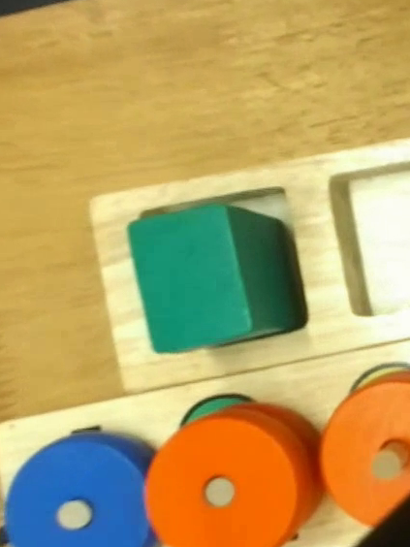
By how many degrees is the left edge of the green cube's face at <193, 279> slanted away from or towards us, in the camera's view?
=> Away from us by 27 deg.
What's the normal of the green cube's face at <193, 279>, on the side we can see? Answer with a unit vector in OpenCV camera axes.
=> (-0.44, -0.04, -0.90)
